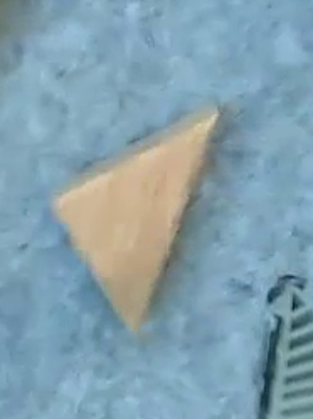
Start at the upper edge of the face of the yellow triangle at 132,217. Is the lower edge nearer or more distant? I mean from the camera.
More distant
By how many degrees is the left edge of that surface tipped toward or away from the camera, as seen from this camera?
Toward by 4°
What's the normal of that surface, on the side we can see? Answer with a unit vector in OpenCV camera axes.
(0.09, 0.42, -0.90)
